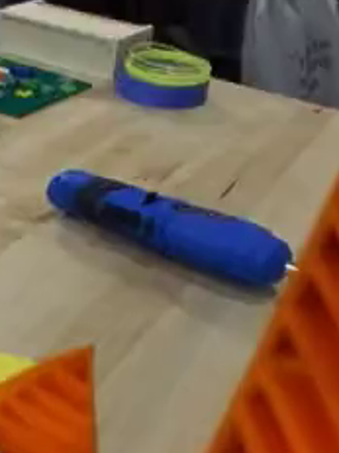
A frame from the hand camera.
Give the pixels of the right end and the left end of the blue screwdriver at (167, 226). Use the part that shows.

(286, 270) and (49, 182)

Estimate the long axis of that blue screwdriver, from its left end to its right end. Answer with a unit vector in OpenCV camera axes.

[0.86, 0.32, -0.38]

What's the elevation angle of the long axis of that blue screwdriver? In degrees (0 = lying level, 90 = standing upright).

1 deg

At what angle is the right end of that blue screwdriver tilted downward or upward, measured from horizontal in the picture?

downward by 20 deg

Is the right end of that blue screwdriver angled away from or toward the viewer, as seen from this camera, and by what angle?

toward the viewer by 23 deg

